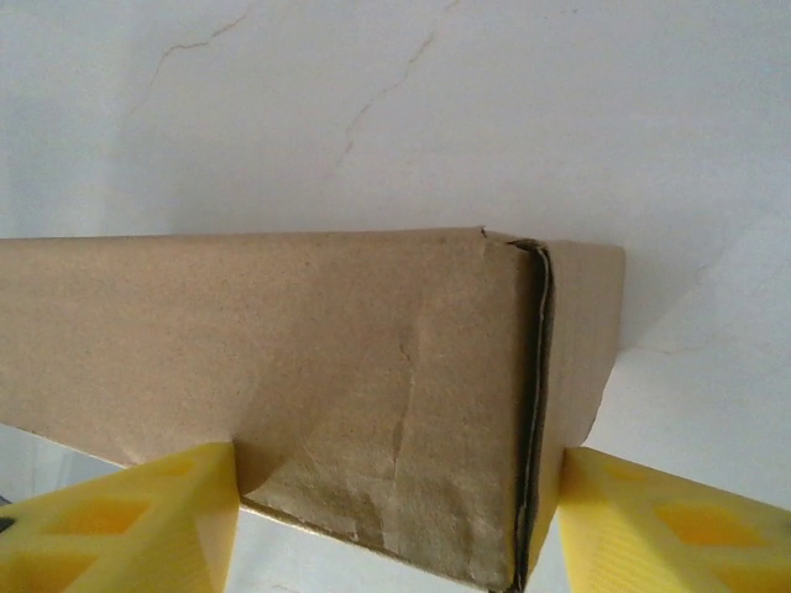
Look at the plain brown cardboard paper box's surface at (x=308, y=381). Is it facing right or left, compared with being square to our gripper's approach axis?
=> Left
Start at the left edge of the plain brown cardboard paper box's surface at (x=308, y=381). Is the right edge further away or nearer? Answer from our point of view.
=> Nearer
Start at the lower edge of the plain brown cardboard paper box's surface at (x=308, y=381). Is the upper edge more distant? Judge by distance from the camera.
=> No
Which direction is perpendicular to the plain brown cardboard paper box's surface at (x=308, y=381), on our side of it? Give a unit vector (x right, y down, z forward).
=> x=-0.49, y=0.08, z=-0.87
